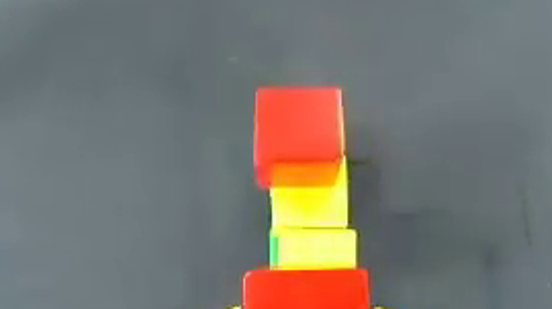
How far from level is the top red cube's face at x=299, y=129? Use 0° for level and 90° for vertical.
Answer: 1 deg
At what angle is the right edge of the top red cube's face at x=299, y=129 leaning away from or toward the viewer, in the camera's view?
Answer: 1 deg toward
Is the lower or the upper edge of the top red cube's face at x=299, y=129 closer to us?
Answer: Lower
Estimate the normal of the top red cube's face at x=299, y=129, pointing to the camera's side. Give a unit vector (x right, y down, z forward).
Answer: (-0.07, -0.37, -0.92)
